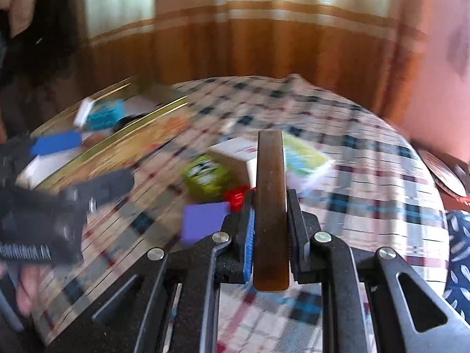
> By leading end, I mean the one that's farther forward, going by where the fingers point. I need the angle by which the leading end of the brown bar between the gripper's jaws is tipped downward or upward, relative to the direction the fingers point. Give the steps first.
Ends: upper (271,130); lower (270,291)
Axis, lower to upper (right, down, forward): [0.10, -0.86, 0.51]
Fingers: [0.15, -0.41, 0.90]
Result: 35 deg up.
